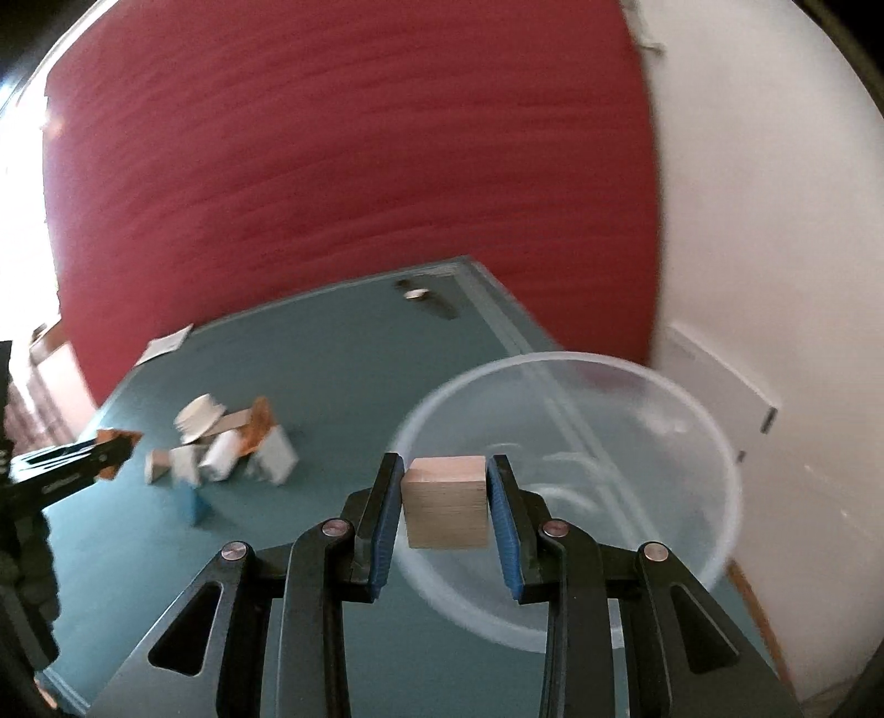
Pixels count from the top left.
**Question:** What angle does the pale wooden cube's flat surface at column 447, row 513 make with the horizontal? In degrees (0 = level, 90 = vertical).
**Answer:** 63 degrees

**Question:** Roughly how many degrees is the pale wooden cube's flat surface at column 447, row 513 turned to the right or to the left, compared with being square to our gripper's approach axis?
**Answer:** To the left by 5 degrees

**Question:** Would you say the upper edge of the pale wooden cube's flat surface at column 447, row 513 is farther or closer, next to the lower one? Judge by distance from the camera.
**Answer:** Closer

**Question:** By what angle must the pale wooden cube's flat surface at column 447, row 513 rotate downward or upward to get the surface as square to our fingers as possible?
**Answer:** Turn it downward by 6 degrees

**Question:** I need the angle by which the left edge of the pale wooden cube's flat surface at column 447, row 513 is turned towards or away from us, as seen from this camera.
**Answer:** Away from us by 5 degrees

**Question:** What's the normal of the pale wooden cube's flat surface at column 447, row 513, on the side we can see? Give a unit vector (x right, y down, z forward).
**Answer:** x=-0.09, y=0.10, z=-0.99

